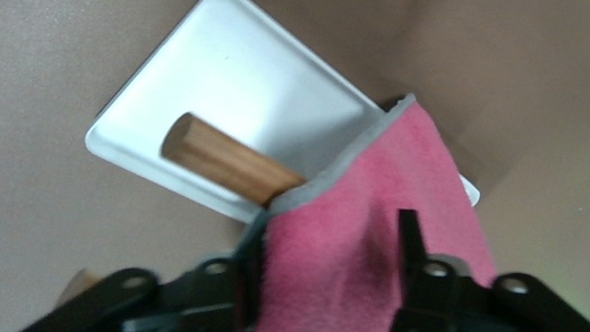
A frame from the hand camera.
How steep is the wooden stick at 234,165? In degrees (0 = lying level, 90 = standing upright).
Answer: 2°.
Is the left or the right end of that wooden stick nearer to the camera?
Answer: The left end.
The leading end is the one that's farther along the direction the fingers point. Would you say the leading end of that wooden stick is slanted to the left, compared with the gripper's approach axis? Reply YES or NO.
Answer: NO
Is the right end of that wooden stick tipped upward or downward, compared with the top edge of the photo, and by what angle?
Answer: Downward by 26°.
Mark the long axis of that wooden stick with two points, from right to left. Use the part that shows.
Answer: 297,195 and 167,132
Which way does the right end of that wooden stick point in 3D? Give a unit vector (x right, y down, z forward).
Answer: [0.77, 0.41, 0.48]
